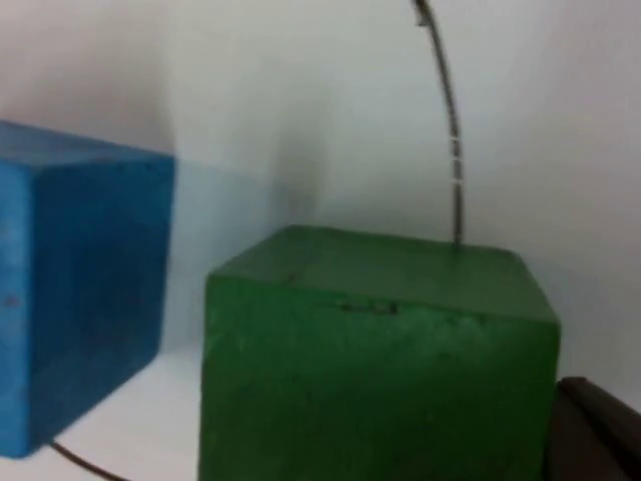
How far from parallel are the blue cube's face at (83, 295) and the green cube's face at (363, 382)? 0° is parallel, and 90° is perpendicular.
88°
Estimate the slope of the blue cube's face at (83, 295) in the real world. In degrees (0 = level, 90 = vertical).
88°
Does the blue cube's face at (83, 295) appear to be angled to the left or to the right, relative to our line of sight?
right
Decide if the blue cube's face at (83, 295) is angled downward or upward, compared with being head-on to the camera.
down
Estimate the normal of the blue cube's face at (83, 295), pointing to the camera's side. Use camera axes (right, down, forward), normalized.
x=0.96, y=0.16, z=-0.22
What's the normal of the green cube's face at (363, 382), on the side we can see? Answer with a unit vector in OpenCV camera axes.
x=-0.20, y=0.11, z=-0.97
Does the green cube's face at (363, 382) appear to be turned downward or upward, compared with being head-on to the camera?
down
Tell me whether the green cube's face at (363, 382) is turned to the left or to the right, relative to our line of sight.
left
